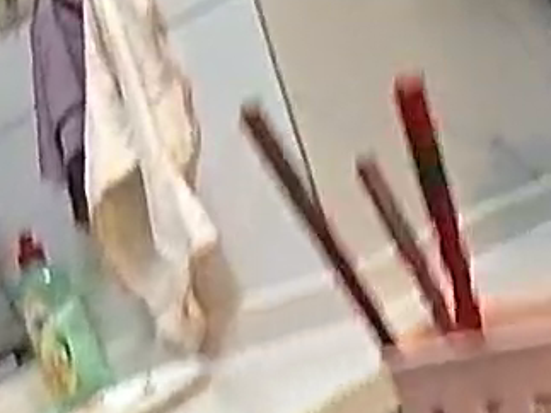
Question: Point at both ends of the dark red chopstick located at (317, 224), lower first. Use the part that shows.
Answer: (391, 347) and (244, 104)

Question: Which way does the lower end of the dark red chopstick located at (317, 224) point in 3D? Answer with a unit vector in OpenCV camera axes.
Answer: [0.52, 0.85, 0.08]

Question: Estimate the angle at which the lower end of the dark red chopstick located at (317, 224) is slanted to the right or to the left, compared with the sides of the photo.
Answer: Right by 31°

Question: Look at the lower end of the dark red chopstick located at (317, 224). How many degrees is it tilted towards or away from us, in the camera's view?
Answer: Away by 7°

